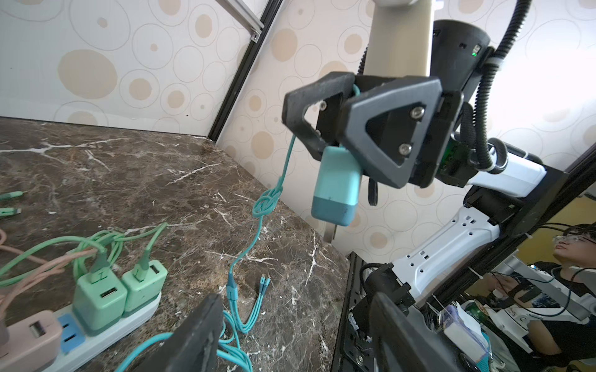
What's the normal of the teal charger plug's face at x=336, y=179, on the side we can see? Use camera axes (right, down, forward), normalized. x=-0.32, y=-0.10, z=-0.94
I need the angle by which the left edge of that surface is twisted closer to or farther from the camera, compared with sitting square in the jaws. farther from the camera by 20 degrees
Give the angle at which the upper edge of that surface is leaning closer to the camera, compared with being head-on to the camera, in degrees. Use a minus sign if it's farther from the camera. -7
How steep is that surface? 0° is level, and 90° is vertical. 79 degrees
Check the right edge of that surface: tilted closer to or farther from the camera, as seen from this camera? closer to the camera
